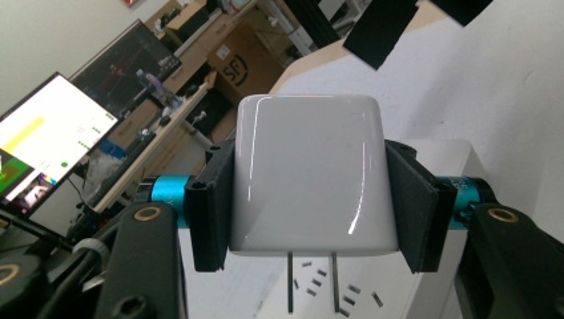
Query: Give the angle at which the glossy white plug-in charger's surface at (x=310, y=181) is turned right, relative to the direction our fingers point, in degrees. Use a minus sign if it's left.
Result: -1
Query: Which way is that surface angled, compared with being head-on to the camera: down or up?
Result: Up
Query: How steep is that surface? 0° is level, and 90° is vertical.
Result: 49°
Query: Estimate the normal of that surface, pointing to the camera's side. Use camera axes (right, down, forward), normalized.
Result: (-0.02, -0.33, -0.95)
